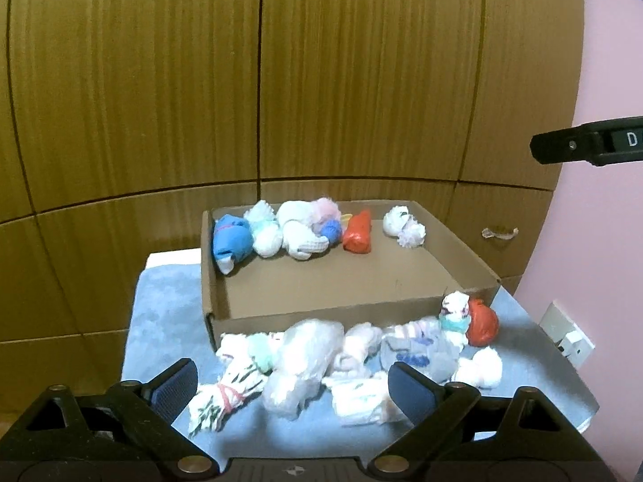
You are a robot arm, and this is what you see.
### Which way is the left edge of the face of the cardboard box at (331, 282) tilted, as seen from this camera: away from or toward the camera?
toward

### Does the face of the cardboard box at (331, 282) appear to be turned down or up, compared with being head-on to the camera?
up

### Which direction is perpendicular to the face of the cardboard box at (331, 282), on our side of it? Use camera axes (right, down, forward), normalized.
[0.13, -0.82, -0.56]

